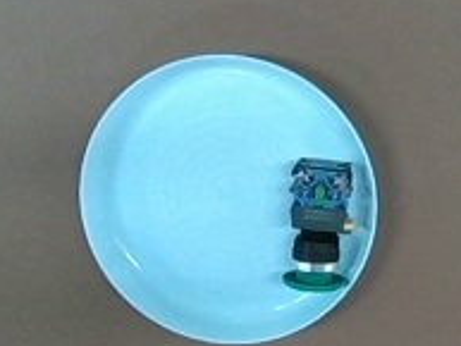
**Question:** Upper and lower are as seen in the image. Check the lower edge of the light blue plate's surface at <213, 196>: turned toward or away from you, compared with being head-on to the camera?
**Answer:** away

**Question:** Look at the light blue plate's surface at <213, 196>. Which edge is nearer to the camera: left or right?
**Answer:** right

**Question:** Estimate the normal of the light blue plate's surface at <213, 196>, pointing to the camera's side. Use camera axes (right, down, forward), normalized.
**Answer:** (-0.22, 0.22, -0.95)

